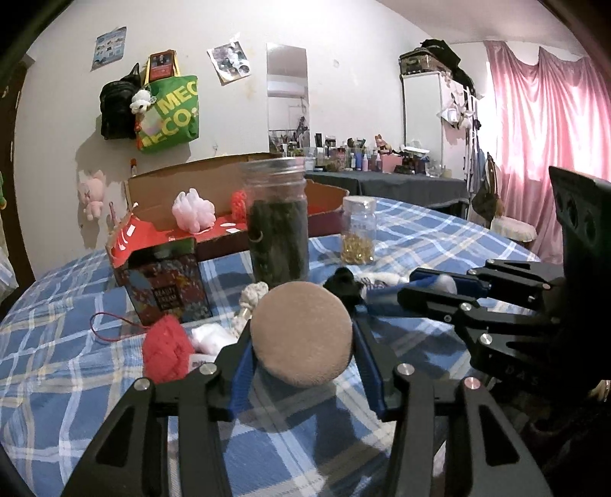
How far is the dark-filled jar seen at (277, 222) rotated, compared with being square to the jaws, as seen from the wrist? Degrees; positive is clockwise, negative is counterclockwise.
-4
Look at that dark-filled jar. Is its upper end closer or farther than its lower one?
closer
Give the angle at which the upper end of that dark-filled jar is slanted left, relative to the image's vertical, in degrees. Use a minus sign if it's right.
6
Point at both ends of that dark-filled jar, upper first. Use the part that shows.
(271, 158) and (284, 286)
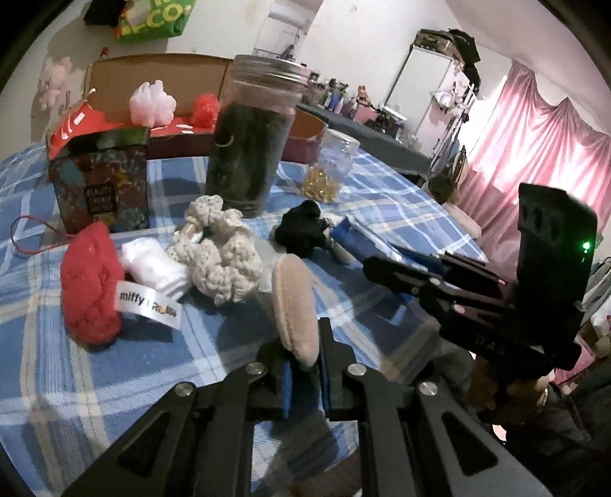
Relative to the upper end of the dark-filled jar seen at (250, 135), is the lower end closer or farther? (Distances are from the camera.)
farther
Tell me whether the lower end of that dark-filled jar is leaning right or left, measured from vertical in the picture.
left
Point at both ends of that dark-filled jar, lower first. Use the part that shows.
(234, 215) and (273, 57)
